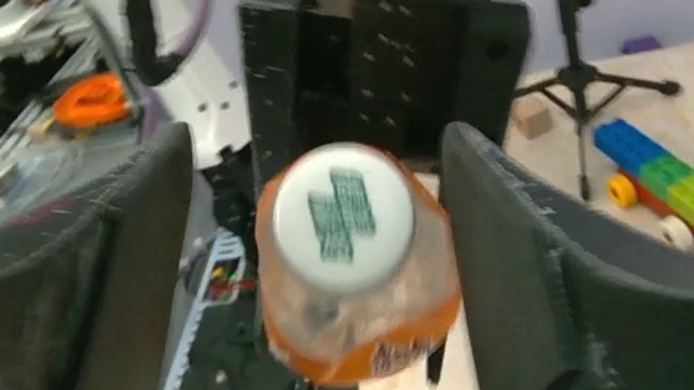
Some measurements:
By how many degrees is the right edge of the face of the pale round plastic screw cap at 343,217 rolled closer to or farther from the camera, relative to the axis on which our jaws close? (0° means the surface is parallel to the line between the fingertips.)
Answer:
7° closer
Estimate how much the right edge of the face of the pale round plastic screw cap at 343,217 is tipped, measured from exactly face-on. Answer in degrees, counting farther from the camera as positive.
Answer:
-6
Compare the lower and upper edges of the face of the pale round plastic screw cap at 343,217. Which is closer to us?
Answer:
lower
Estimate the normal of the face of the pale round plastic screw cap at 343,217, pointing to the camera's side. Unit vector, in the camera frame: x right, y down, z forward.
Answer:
(-0.10, -0.26, -0.96)
